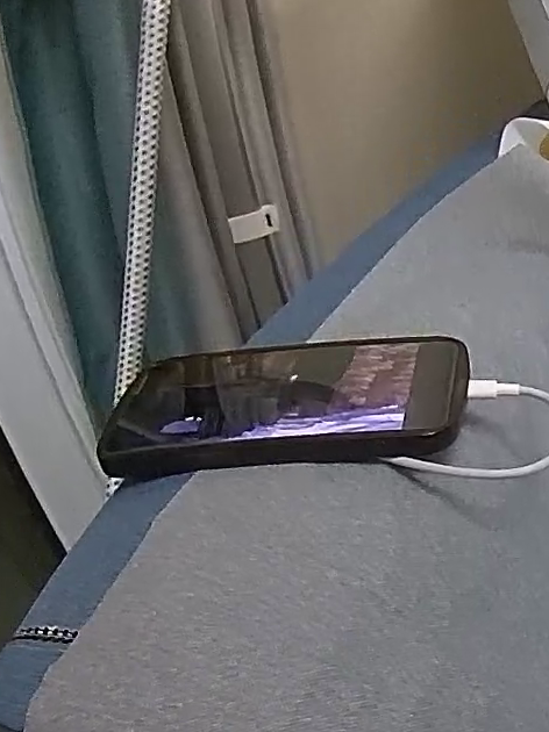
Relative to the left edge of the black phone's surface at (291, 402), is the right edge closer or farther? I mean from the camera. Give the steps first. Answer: Normal (right, down, forward): [-0.18, -0.84, -0.51]
Result: Closer.
